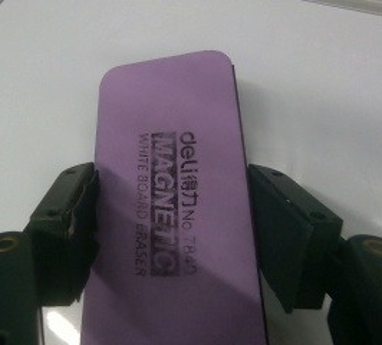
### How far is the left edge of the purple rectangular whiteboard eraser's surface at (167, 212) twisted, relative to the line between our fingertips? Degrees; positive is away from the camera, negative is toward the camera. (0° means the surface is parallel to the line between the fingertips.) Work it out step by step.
Normal (right, down, forward): [-0.11, -0.32, -0.94]
Line between the fingertips: [0.99, 0.01, 0.17]
Result: 16

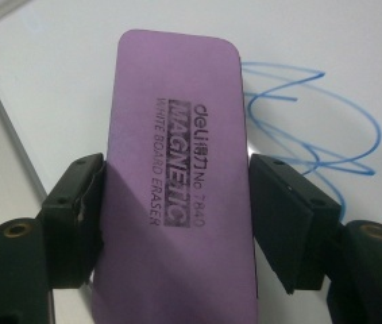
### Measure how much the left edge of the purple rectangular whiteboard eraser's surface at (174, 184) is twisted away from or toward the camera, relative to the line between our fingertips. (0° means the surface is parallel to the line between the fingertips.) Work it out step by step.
Normal (right, down, forward): [0.17, -0.30, -0.94]
Line between the fingertips: [0.99, 0.01, 0.16]
Result: Toward the camera by 1°.

